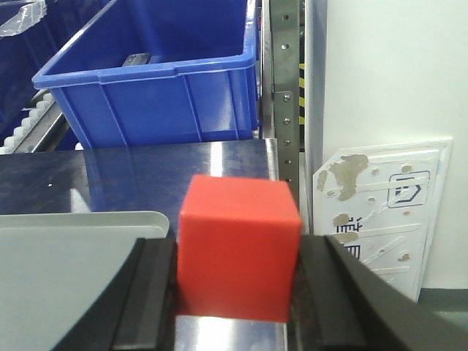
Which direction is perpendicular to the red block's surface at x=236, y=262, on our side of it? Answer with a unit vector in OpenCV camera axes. (0.04, 0.44, -0.90)
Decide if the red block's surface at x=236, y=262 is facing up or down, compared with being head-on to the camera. down
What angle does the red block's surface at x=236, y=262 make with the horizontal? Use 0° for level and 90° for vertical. 82°
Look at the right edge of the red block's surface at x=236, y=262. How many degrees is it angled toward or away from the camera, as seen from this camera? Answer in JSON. {"direction": "away", "degrees": 4}
